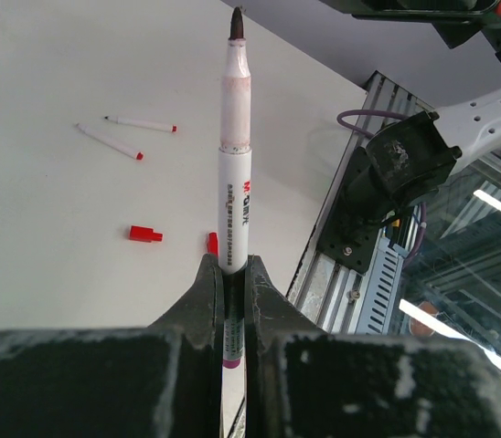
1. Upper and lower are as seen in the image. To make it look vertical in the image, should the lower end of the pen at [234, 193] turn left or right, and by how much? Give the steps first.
Ends: lower [233, 367]; upper [236, 7]
Result: 0 degrees
